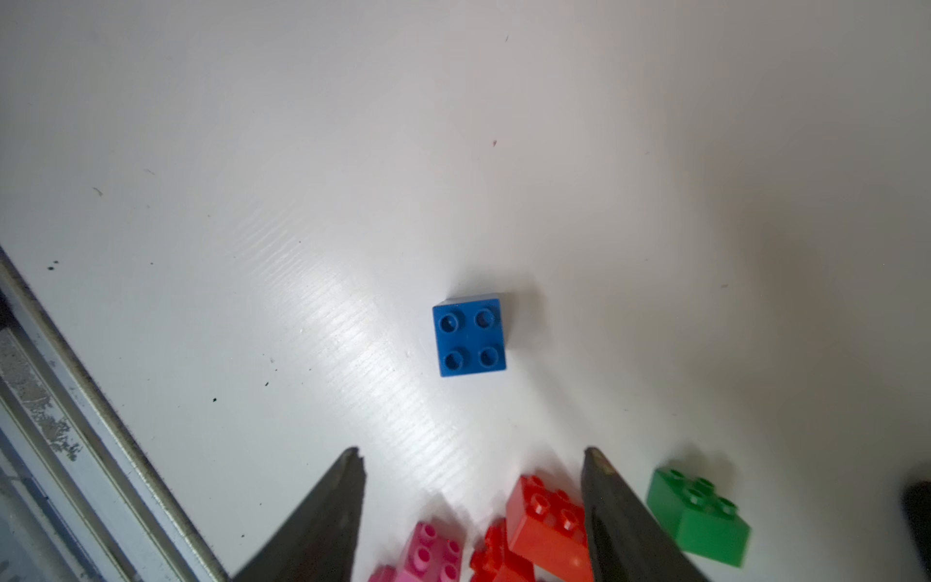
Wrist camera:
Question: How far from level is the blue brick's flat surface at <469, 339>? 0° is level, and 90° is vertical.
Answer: 2 deg

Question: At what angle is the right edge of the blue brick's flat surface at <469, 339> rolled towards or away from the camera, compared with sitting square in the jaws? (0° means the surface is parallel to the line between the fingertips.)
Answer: towards the camera by 3 deg

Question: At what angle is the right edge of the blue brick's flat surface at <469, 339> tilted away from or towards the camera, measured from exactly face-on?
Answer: towards the camera by 4 deg

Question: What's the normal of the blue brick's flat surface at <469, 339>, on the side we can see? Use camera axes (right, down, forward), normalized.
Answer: [-0.09, 0.02, -1.00]

